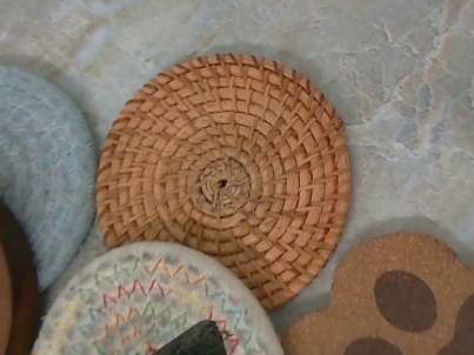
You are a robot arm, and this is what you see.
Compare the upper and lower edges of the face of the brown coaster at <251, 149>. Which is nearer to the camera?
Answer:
the lower edge
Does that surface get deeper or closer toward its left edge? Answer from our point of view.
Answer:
deeper
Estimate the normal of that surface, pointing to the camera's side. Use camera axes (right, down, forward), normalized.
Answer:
(-0.41, -0.11, -0.91)
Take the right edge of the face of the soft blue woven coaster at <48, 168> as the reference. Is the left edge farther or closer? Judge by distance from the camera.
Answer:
farther
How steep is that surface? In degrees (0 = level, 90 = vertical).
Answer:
2°
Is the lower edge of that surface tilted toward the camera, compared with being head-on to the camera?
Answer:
yes
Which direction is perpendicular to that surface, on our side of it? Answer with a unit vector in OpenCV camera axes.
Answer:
(-0.38, -0.14, -0.91)
